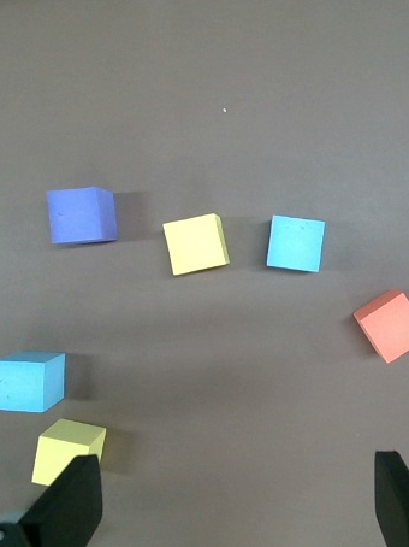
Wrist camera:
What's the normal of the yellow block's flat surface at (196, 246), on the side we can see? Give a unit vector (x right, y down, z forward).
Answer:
x=-0.14, y=0.03, z=-0.99
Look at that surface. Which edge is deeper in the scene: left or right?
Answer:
left
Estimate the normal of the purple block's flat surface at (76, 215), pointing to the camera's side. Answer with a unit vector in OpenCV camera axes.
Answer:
x=-0.15, y=0.05, z=-0.99
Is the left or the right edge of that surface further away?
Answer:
left
